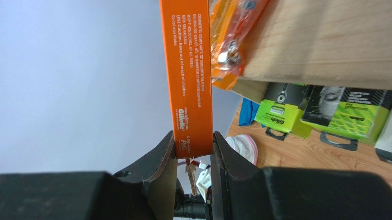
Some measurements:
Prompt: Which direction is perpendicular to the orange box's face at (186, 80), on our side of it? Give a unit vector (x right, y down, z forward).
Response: x=0.05, y=0.35, z=-0.94

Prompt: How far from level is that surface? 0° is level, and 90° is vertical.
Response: 74 deg.

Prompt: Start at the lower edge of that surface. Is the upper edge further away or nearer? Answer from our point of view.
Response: Nearer.

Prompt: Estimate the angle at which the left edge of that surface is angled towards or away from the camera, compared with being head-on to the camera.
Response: 0 deg.

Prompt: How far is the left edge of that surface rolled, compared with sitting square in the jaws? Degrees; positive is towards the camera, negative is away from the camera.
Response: 3

